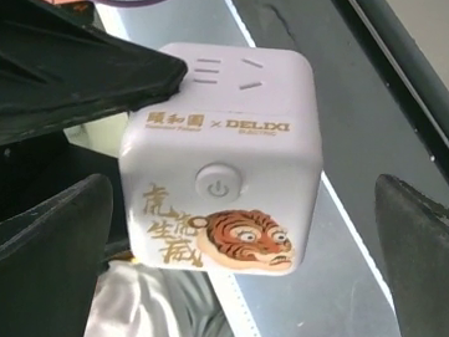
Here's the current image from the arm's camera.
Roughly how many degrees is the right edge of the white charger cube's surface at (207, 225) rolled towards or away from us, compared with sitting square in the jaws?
3° towards us.
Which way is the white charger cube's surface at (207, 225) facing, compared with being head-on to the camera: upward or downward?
Downward.
